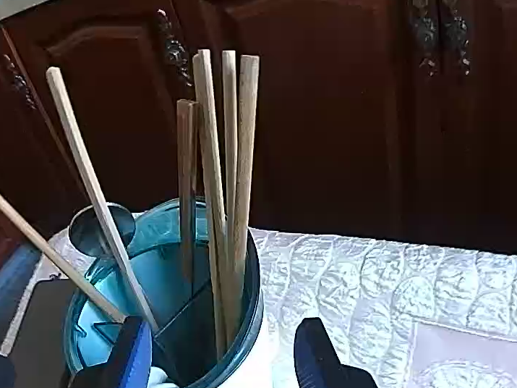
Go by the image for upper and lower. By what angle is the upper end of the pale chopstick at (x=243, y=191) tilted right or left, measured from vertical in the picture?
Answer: 4 degrees right.
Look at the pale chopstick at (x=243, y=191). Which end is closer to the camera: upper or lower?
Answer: The upper end.
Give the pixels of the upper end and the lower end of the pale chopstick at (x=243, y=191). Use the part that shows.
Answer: (x=250, y=55) and (x=234, y=327)
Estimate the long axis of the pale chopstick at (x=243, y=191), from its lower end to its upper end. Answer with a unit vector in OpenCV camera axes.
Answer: x=0.07, y=-0.93, z=-0.36
